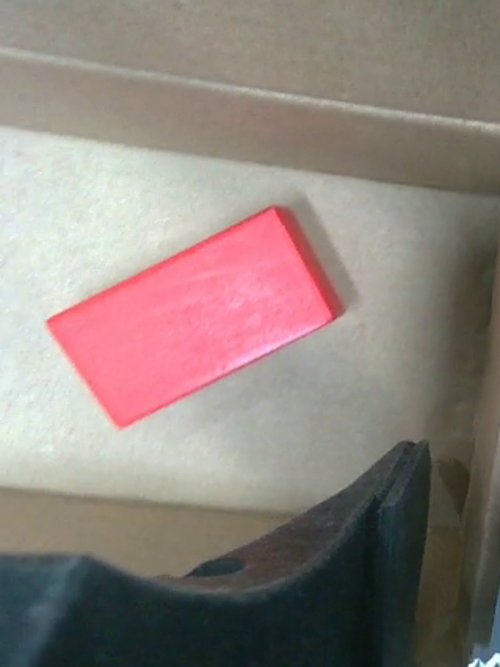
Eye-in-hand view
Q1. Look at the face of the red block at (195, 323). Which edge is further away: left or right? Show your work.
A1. Normal (right, down, forward): x=-0.30, y=0.16, z=-0.94
Result: the left edge

